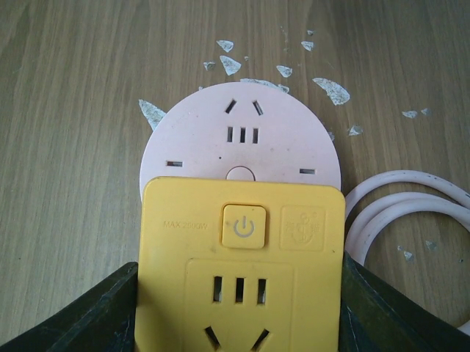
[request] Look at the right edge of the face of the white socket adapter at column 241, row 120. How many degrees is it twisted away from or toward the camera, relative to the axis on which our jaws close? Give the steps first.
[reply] Normal (right, down, forward): [-0.01, -0.10, -1.00]
Line between the fingertips: [1.00, -0.01, -0.01]
Result: 0°
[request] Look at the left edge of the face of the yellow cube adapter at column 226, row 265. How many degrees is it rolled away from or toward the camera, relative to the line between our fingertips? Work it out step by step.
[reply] Normal (right, down, forward): [0.01, -0.07, -1.00]
Line between the fingertips: [1.00, -0.01, -0.01]
Result: 1° toward
